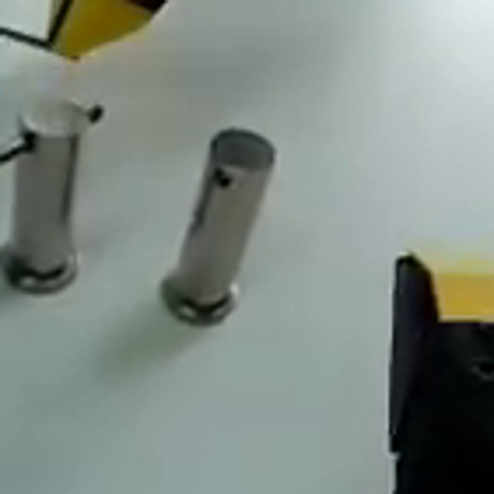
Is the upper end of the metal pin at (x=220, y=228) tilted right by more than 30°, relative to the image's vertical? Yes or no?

No.

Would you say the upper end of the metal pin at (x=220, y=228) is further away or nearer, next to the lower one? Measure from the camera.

Nearer.

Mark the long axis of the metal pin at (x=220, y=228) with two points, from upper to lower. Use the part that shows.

(x=248, y=130) and (x=189, y=323)

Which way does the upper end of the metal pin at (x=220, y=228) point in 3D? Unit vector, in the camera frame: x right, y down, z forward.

x=0.22, y=-0.69, z=-0.69

